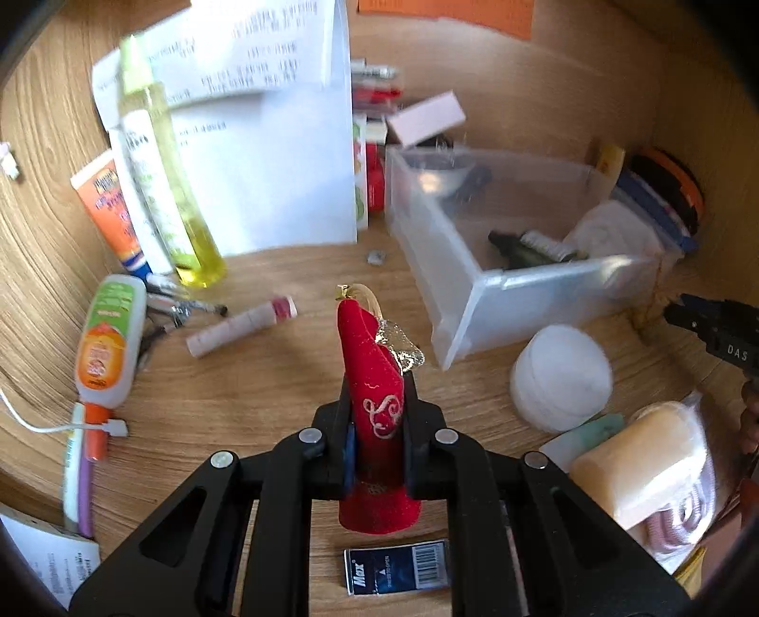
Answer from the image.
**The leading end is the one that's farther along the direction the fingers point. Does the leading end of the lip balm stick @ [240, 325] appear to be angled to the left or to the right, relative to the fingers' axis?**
Right.

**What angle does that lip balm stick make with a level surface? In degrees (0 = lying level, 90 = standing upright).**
1°.

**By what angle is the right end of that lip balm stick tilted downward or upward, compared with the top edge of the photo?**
Up by 23°.

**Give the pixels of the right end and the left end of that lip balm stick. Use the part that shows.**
[294, 303] and [188, 348]

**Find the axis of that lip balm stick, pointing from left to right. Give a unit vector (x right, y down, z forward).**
(0.88, -0.37, 0.30)

